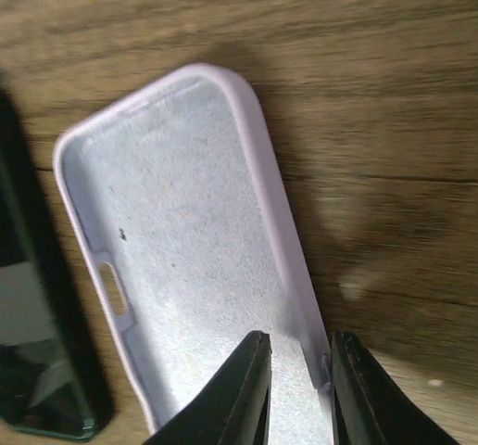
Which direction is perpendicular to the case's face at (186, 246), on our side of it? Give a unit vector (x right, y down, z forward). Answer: [-0.54, 0.25, -0.80]
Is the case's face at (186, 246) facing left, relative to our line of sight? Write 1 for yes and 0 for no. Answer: 1
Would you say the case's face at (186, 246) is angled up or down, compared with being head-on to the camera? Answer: down
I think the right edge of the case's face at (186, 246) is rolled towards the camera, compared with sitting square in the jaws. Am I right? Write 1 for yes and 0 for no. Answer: 1
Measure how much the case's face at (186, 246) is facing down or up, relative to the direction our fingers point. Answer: 9° up
